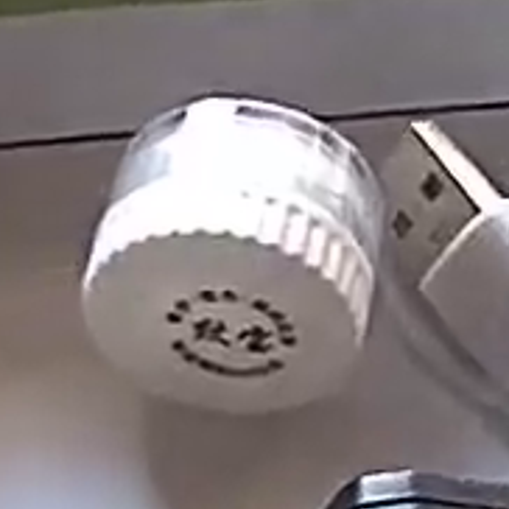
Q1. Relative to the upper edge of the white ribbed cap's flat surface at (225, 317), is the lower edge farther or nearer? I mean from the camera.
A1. Farther

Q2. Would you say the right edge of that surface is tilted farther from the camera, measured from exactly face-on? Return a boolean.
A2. False

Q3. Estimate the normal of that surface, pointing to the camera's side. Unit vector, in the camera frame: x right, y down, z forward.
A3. x=-0.13, y=0.70, z=-0.71

